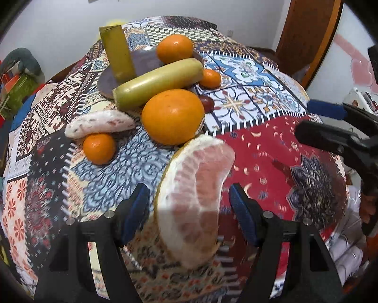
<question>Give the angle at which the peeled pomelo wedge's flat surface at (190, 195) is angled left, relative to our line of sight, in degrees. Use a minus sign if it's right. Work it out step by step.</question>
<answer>Normal (right, down, forward): [0.33, -0.47, -0.82]
Result: -20</answer>
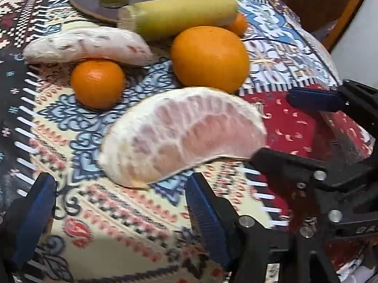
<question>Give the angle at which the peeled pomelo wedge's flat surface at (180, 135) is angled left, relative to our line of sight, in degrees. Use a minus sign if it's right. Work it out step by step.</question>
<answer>Normal (right, down, forward): [0.39, -0.17, -0.90]
Result: -21</answer>
